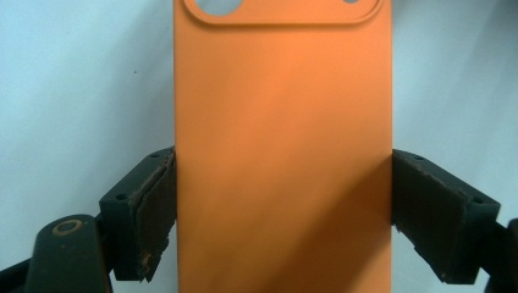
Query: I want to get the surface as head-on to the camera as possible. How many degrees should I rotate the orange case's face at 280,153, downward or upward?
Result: Turn it 3 degrees up
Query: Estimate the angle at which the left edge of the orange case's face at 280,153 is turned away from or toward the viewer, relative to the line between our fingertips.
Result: 2 degrees toward
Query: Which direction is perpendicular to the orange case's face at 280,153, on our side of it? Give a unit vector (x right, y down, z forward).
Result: [0.03, 0.03, -1.00]
